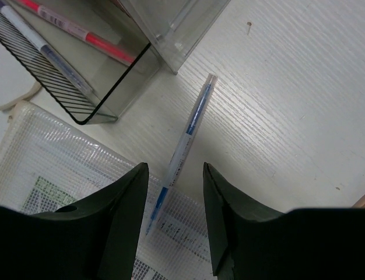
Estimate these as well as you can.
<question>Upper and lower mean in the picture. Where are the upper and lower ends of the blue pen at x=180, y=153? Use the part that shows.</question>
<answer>x=214, y=75 and x=146, y=235</answer>
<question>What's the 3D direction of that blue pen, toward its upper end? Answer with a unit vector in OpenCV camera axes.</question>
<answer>x=0.39, y=-0.92, z=-0.08</answer>
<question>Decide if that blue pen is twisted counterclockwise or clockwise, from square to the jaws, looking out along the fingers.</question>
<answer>Clockwise.</answer>
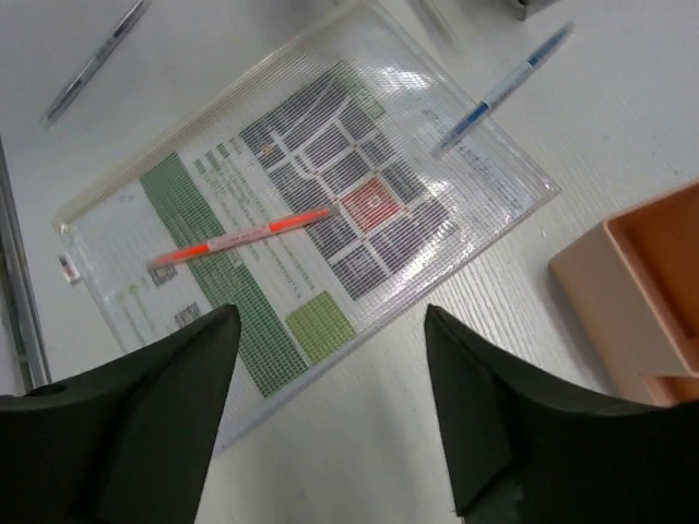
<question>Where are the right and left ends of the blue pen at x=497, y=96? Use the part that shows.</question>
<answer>x=573, y=24 and x=433, y=155</answer>
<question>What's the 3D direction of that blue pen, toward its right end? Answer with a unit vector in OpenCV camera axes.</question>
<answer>x=0.73, y=-0.68, z=0.05</answer>
